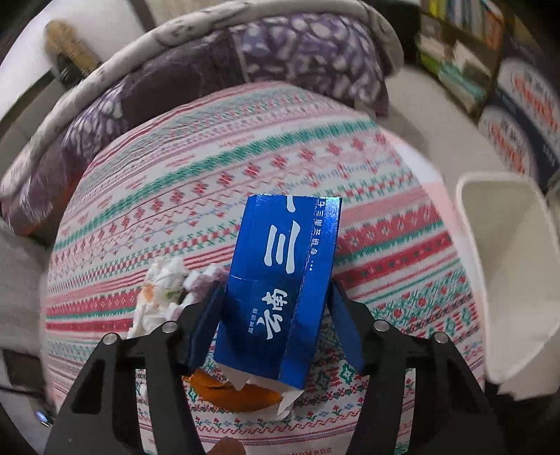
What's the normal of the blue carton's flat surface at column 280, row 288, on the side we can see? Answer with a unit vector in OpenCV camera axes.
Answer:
(-0.20, -0.26, -0.94)
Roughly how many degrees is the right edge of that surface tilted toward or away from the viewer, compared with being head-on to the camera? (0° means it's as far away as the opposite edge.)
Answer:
toward the viewer by 11 deg
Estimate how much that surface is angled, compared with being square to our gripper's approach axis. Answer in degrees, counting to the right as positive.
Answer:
-15
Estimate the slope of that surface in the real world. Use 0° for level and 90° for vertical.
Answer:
9 deg
